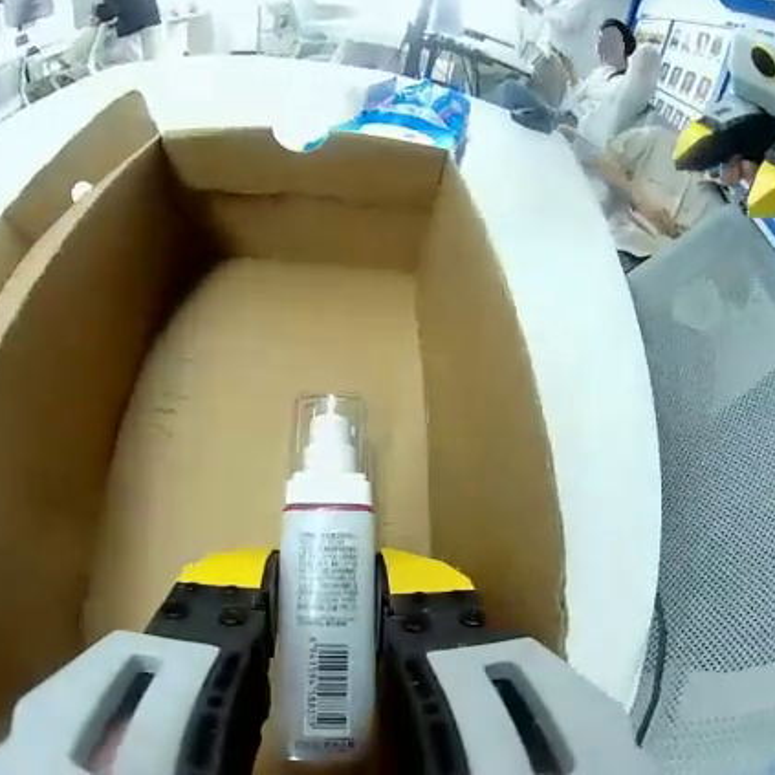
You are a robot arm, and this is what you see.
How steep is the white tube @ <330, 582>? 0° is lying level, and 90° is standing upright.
11 degrees
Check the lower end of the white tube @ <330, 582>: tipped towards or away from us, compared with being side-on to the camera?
towards us
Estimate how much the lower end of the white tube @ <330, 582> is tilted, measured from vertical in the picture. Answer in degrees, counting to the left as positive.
0
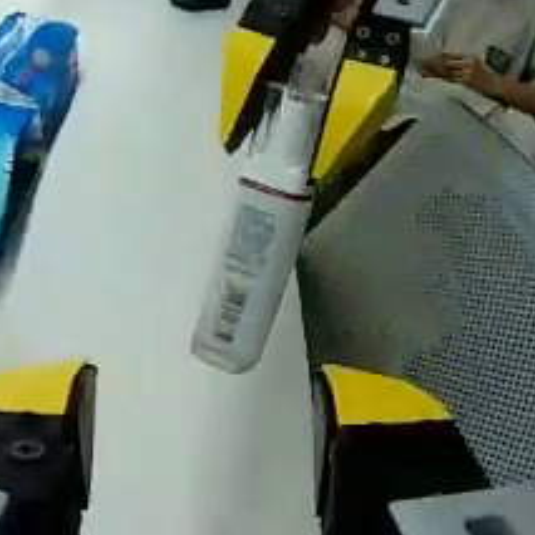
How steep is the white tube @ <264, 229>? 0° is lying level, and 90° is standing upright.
62 degrees
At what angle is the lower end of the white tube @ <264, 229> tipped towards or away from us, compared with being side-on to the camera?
16 degrees away from us
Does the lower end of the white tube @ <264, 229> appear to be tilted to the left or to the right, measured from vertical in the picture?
to the left
